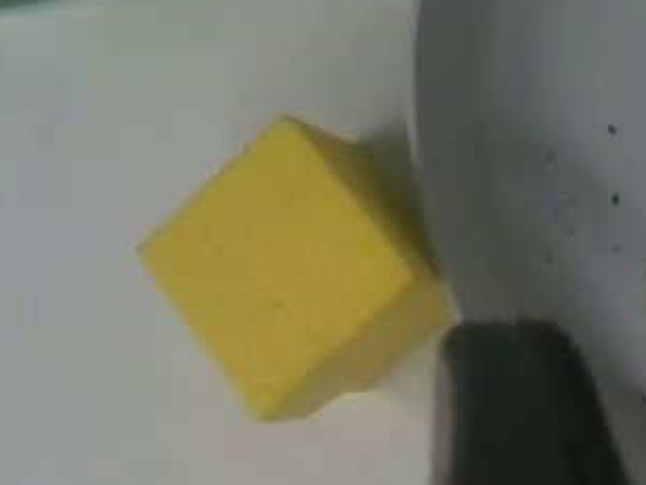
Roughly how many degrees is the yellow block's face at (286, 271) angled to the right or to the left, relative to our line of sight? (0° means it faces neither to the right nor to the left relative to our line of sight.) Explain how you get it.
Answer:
Normal (right, down, forward): [-0.31, -0.10, -0.94]
Result: to the left by 19°
